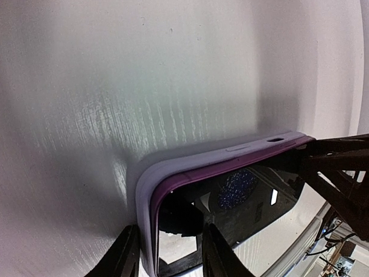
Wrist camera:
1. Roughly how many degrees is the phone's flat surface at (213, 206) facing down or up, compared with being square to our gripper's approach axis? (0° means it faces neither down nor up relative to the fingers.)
Up by 6 degrees.
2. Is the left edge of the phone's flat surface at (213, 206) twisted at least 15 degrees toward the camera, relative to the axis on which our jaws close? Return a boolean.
True
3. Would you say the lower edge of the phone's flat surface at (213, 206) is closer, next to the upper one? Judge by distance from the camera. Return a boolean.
False
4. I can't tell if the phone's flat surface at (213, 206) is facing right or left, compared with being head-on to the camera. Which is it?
Right.
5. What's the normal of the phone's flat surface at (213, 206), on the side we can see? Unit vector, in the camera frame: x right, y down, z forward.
x=0.52, y=0.33, z=-0.79
